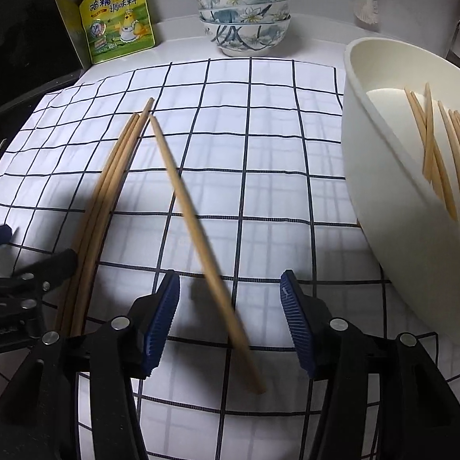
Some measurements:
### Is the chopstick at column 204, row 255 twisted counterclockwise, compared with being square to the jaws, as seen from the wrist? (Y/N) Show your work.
Ends: upper column 154, row 114; lower column 264, row 392
Axis, lower to upper (right, down, forward): (-0.38, -0.82, 0.42)
Fingers: (0.00, -0.29, 0.96)
Result: Y

